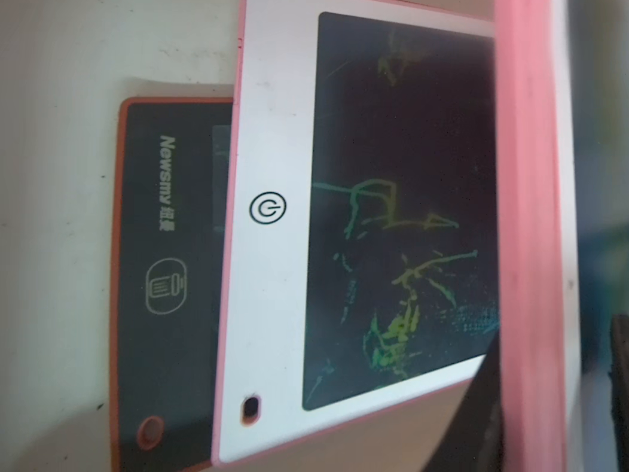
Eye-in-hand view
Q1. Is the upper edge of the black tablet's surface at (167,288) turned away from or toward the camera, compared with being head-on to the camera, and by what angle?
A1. 14° toward the camera

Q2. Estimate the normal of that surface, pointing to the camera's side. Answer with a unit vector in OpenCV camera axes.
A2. [-0.03, 0.18, -0.98]

